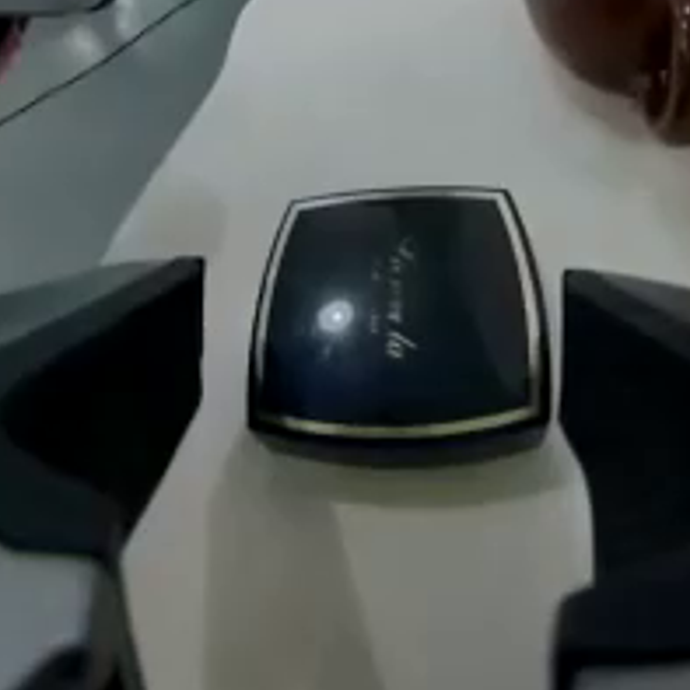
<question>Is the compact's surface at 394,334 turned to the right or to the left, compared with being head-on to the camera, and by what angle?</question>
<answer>To the left by 7°</answer>
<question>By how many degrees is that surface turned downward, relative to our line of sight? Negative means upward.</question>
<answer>-24</answer>
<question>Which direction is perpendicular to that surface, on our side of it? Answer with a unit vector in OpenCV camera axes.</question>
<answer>x=-0.18, y=-0.39, z=-0.90</answer>
